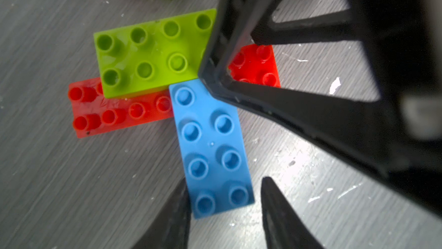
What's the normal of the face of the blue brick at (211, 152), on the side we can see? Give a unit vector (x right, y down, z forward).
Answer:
[0.05, 0.07, -1.00]
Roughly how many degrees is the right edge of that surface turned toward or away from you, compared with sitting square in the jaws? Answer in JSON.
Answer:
{"direction": "away", "degrees": 4}
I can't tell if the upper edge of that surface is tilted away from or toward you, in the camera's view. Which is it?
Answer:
toward
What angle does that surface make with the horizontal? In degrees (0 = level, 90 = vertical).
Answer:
3 degrees
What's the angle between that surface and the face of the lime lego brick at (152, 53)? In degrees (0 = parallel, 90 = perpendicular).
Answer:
4 degrees
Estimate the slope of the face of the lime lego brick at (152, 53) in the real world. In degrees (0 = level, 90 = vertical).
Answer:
1 degree
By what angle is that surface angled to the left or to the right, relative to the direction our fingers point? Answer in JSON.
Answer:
{"direction": "right", "degrees": 3}
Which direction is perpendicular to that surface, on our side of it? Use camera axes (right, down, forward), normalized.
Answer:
[0.03, 0.14, -0.99]
